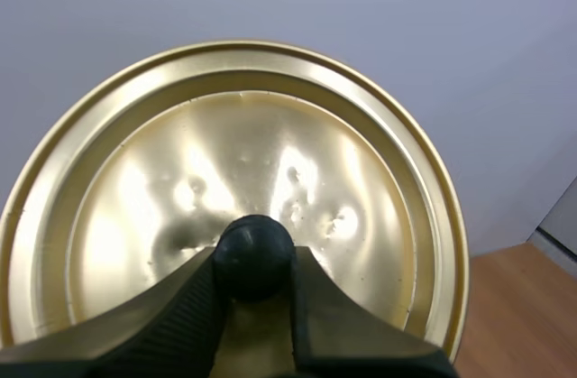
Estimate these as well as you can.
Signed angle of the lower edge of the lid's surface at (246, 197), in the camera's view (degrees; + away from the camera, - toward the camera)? -5
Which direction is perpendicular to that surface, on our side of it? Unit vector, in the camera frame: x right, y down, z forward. x=0.12, y=-0.12, z=-0.99
